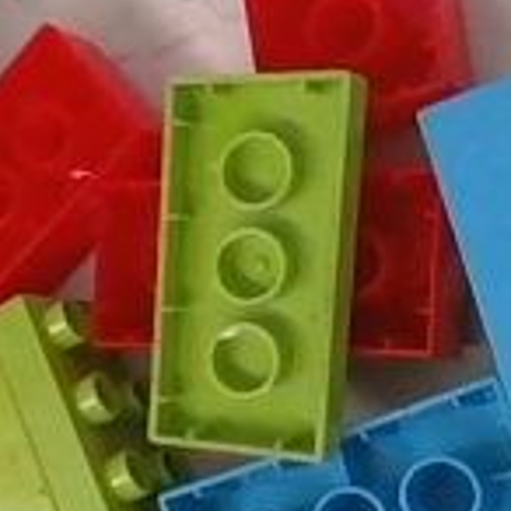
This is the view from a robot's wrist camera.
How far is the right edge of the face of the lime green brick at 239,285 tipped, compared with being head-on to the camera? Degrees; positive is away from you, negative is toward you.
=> -23
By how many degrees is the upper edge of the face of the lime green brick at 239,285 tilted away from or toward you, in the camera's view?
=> 2° toward
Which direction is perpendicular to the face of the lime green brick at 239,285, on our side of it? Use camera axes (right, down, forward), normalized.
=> [-0.38, 0.01, -0.93]
